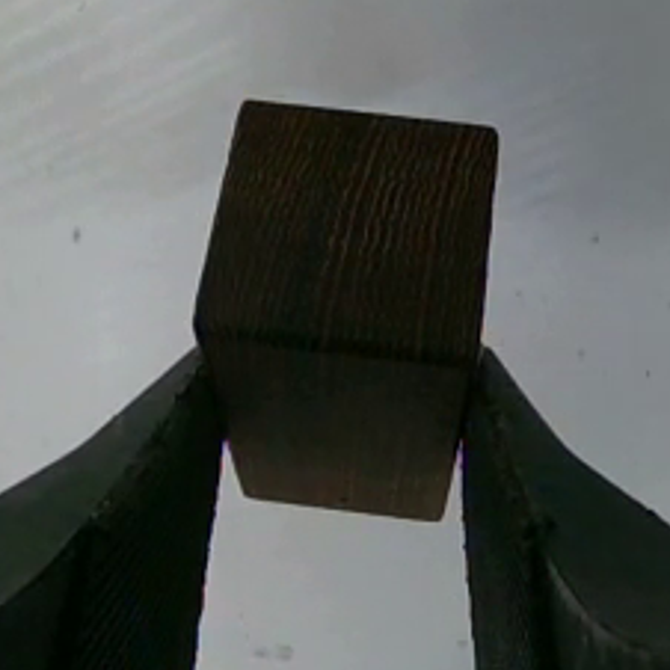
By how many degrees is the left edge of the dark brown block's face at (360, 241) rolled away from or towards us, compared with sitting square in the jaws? 0°
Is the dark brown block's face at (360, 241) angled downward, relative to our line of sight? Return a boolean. False
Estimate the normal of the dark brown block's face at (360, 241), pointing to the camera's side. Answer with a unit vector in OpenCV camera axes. (-0.04, -0.42, -0.91)
